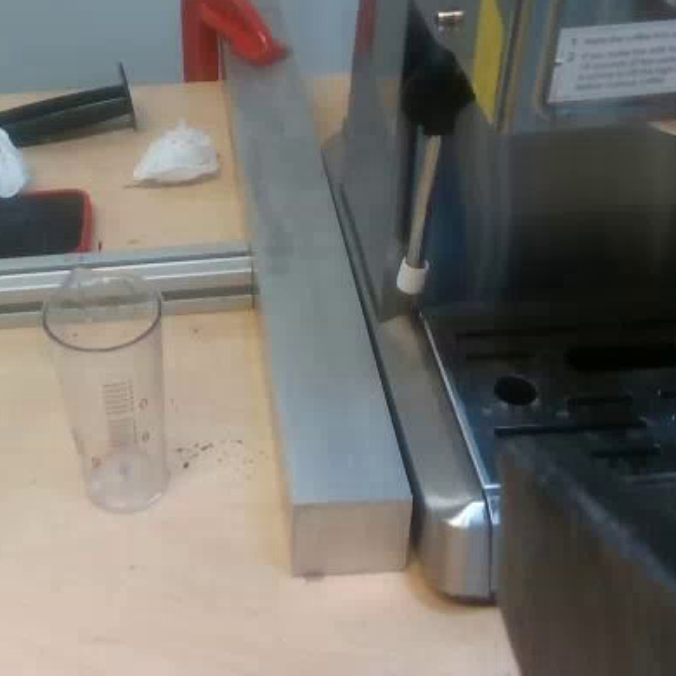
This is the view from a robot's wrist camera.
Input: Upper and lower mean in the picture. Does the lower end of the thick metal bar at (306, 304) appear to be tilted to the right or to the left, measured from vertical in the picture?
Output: To the right
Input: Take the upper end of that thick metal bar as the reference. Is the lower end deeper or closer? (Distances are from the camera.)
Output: Closer
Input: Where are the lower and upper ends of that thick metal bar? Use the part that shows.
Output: (363, 574) and (252, 41)
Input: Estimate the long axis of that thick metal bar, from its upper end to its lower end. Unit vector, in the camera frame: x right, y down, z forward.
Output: [0.15, 0.67, -0.73]
